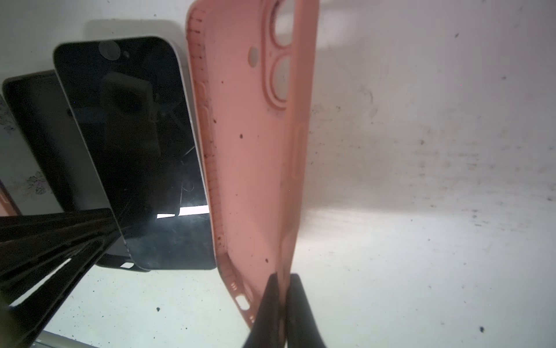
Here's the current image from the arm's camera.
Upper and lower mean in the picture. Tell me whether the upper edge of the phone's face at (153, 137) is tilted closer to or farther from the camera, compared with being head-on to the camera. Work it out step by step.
Normal (right, down, forward): [-0.17, 0.37, -0.91]
Result: Closer.
